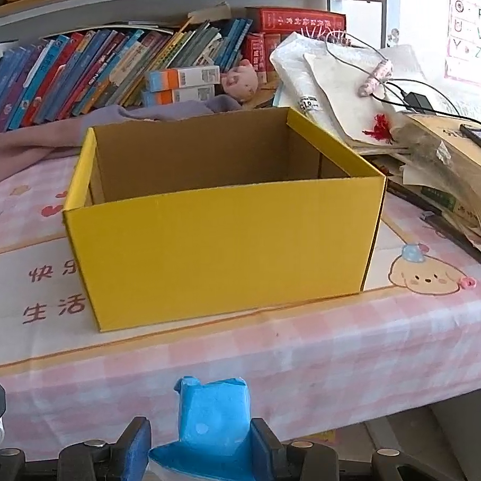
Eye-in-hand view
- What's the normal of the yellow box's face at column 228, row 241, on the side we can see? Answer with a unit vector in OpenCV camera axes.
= (0.24, 0.54, -0.80)
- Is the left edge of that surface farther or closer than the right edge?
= Closer.
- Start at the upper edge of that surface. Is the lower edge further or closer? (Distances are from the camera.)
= Further.
